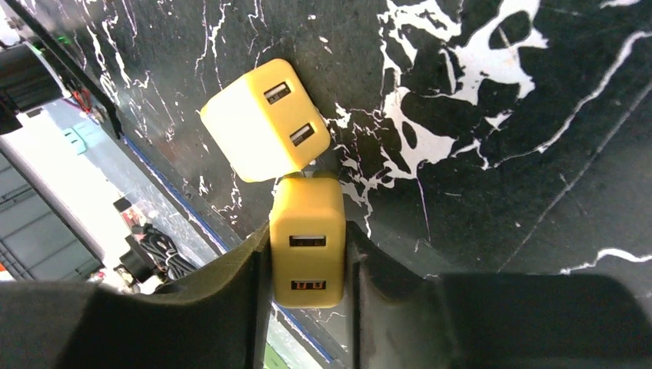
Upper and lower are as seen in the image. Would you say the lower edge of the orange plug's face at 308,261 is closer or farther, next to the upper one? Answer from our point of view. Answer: farther
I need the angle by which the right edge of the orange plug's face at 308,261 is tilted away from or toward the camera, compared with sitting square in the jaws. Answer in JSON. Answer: {"direction": "none", "degrees": 0}
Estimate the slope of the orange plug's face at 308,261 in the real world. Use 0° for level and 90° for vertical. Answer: 48°
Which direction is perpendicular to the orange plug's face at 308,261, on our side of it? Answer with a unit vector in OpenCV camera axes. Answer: x=0.02, y=0.32, z=-0.95
